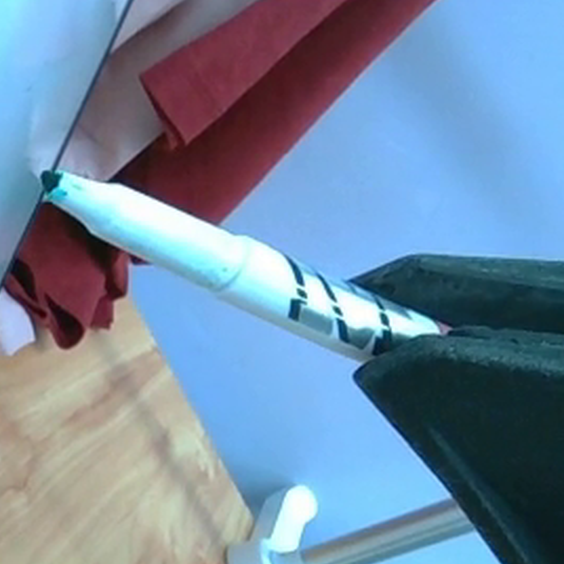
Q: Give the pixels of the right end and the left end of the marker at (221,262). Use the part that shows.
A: (427,357) and (41,179)
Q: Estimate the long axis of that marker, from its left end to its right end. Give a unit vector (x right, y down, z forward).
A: x=0.77, y=0.41, z=0.49
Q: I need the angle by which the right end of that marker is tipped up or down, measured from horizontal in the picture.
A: Down by 25°
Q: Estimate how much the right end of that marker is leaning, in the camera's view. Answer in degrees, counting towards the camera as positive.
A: -27
